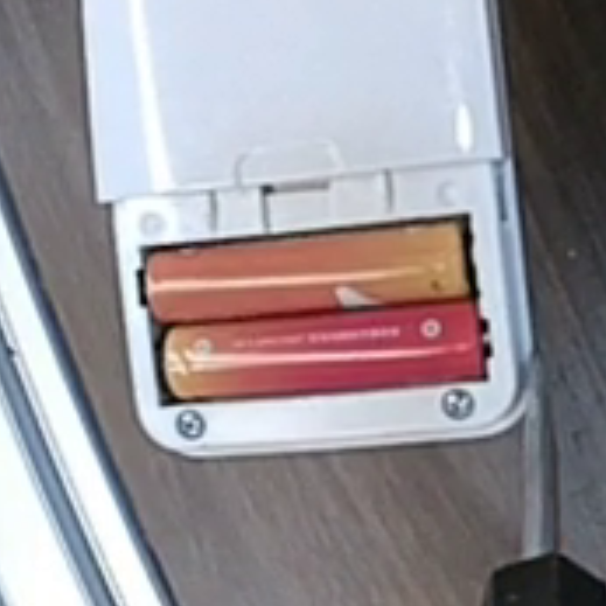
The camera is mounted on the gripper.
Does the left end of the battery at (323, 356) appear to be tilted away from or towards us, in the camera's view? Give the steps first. Ends: left (162, 369); right (485, 340)
Axis, right to left (right, down, forward): [-0.96, 0.09, 0.26]
Result: away
